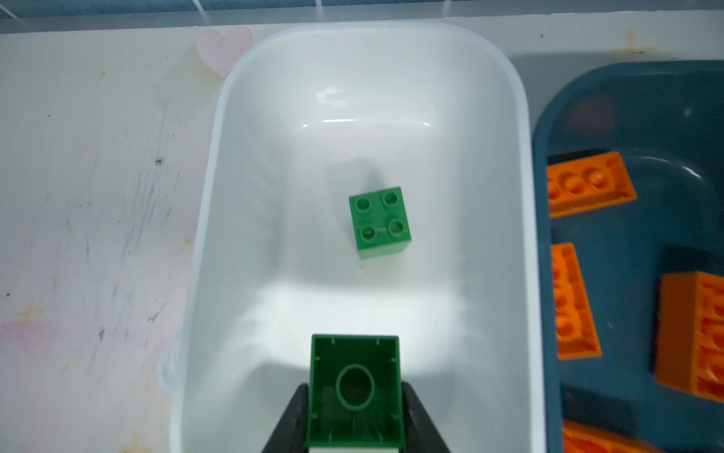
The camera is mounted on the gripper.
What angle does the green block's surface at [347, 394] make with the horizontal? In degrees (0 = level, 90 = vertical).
10 degrees
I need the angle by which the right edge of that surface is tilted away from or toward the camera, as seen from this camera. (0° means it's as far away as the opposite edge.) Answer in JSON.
{"direction": "none", "degrees": 0}
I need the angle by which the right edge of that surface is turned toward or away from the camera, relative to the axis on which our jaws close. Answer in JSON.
{"direction": "none", "degrees": 0}
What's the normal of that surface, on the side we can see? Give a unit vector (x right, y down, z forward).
x=0.04, y=-0.38, z=-0.92
